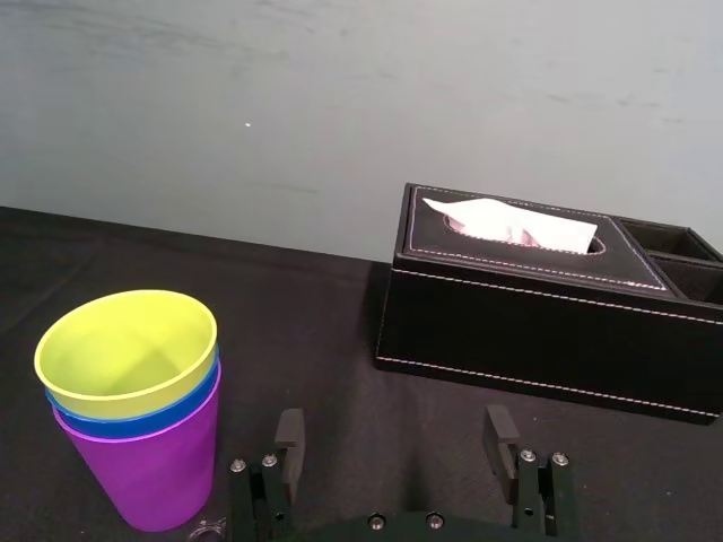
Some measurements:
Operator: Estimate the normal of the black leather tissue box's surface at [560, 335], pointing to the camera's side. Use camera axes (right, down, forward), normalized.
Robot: x=-0.14, y=0.53, z=-0.84
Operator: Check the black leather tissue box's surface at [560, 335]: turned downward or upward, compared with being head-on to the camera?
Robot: Down
